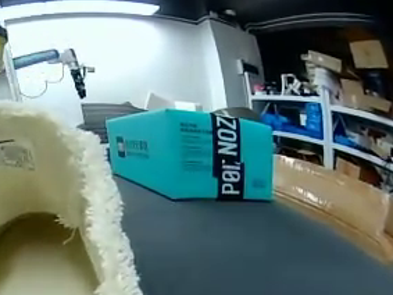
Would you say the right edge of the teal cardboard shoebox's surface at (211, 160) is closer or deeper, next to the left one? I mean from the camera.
deeper
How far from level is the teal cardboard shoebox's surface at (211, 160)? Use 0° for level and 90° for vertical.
88°
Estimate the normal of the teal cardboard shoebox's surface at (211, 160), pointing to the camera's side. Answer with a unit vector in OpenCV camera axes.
[0.53, 0.07, -0.84]
